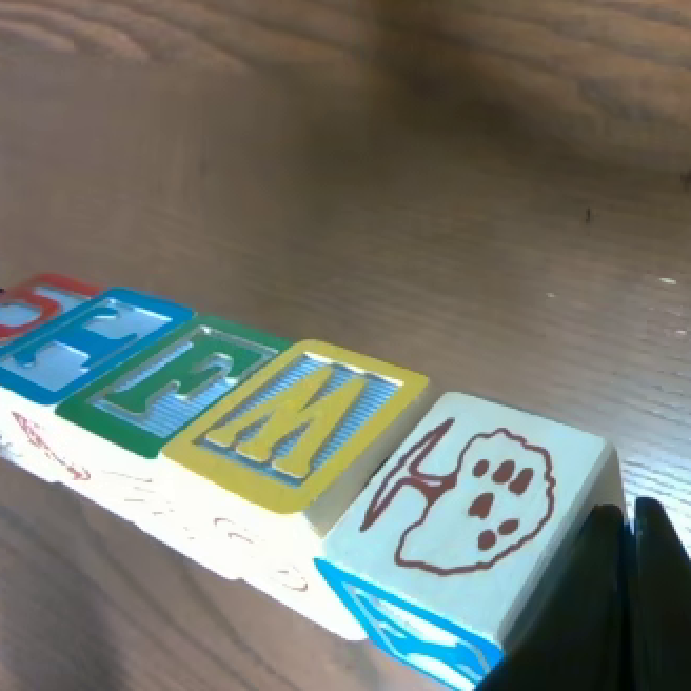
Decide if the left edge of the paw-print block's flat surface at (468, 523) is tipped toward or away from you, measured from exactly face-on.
Away from me
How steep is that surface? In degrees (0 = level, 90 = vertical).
48 degrees
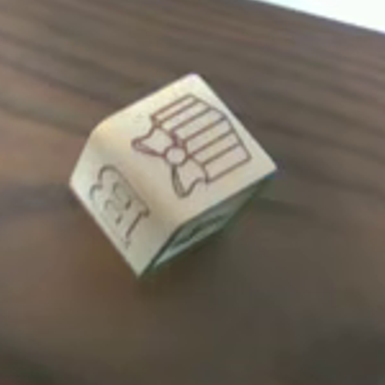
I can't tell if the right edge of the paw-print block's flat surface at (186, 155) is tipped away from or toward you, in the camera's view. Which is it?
Away from me
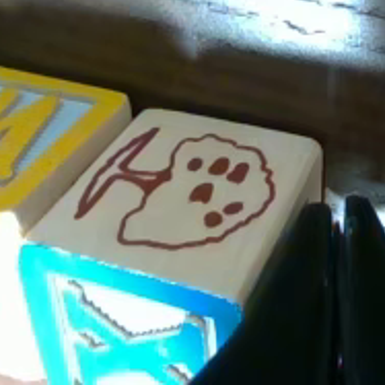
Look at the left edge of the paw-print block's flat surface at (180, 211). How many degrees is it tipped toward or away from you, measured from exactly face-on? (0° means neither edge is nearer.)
9 degrees away from me
